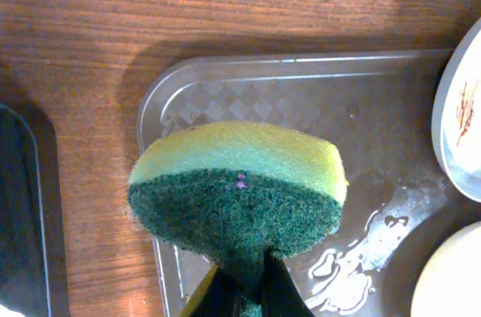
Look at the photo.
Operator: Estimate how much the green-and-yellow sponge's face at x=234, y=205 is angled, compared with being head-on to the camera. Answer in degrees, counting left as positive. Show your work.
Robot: Normal (right, down, forward): x=-0.06, y=0.66, z=-0.75
Result: 7
